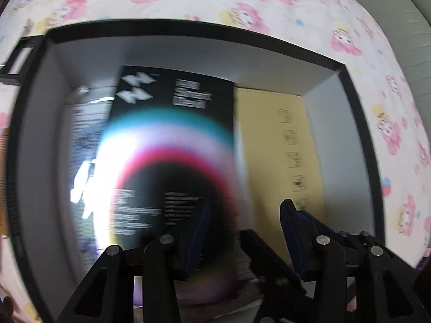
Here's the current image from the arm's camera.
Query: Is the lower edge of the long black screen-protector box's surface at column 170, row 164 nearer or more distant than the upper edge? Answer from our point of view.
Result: nearer
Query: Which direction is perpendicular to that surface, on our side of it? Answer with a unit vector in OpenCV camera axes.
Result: x=0.29, y=-0.16, z=-0.94
